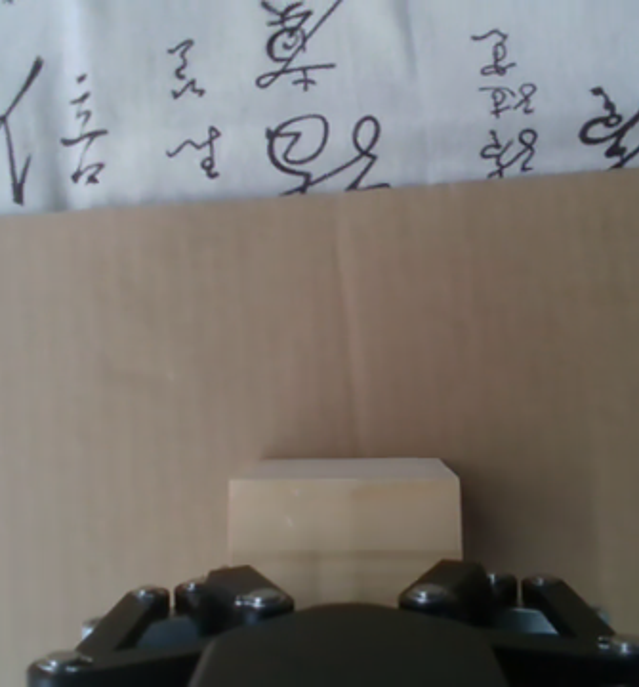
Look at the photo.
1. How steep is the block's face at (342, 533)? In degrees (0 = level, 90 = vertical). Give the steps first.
Normal (right, down, forward): (-0.11, -0.20, -0.97)
Up: (0.00, -0.10, -1.00)
Result: 9 degrees
